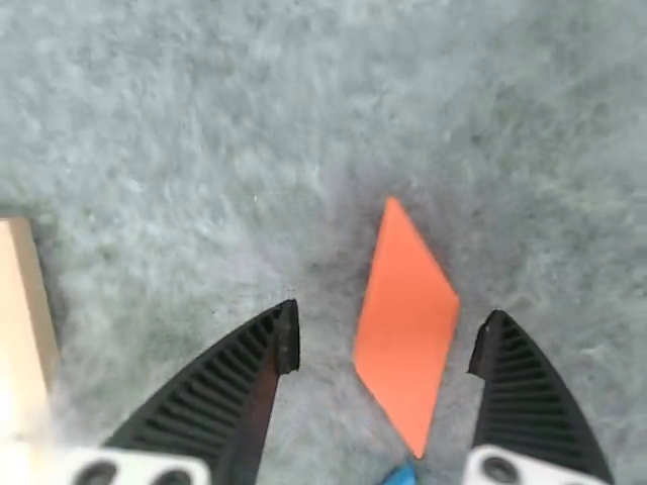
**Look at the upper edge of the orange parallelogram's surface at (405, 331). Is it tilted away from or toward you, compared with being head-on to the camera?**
Toward me.

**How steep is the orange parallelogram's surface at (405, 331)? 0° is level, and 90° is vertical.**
4°.

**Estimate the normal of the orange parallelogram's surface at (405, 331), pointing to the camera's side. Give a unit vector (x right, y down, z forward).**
(0.05, 0.14, -0.99)

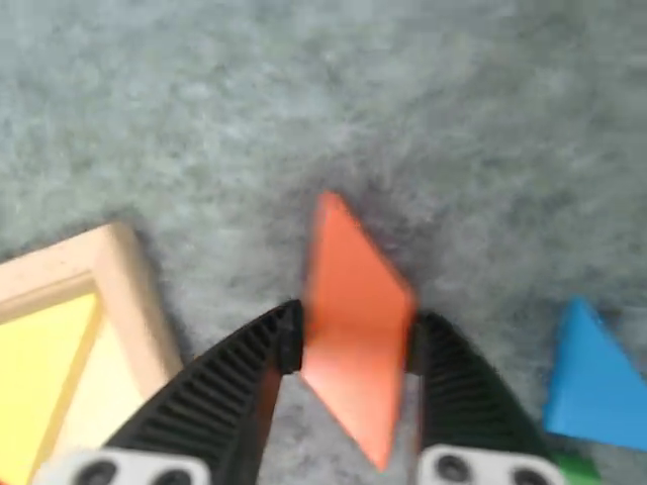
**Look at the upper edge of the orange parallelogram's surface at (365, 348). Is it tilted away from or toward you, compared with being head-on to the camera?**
Toward me.

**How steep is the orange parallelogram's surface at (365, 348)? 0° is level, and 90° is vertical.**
2°.

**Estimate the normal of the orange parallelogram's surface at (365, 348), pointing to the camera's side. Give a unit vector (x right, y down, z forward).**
(-0.15, 0.12, -0.98)

